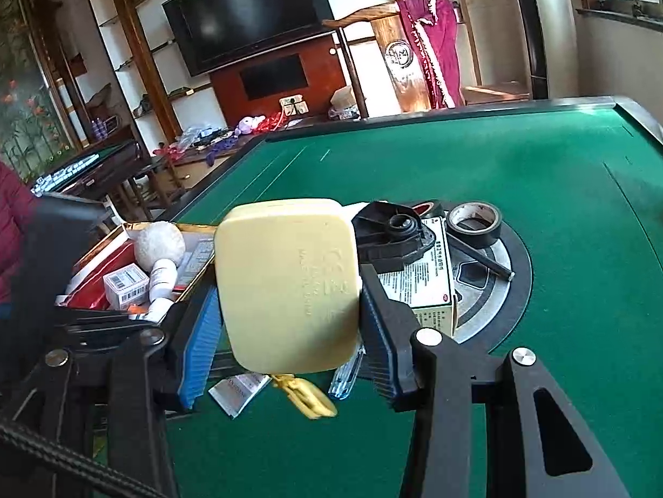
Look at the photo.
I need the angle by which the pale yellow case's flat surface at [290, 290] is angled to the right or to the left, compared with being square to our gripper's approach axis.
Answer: 1° to the left.
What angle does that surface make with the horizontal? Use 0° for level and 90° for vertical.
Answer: 64°.
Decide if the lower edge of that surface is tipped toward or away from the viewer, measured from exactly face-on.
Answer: Away from the viewer.
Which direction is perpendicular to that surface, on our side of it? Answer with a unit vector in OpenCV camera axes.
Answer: (0.12, 0.16, -0.98)
